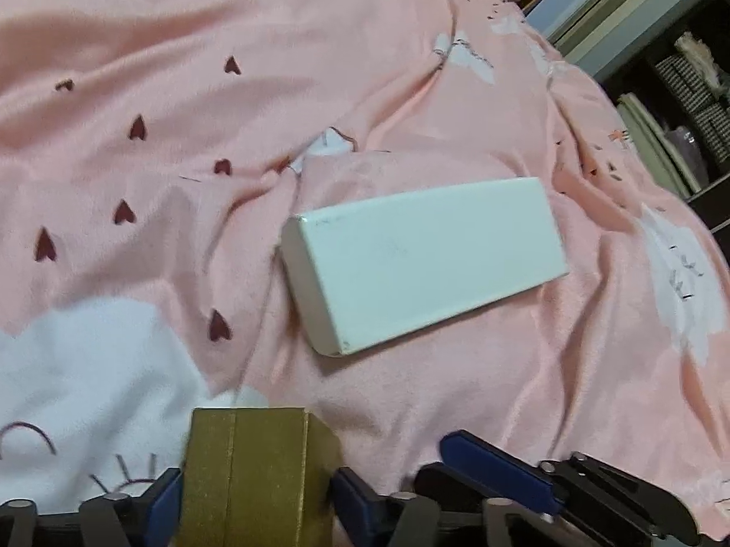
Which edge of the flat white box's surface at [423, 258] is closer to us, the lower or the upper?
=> lower
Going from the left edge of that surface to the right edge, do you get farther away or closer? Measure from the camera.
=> farther away
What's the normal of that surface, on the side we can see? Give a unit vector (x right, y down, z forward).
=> x=0.41, y=-0.32, z=-0.85
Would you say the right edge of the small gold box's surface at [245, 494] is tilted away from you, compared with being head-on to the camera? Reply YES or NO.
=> NO
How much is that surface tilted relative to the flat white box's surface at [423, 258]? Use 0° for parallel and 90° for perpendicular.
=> 31°
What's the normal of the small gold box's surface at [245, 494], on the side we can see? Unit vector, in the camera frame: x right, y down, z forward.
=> x=-0.07, y=-0.53, z=-0.85
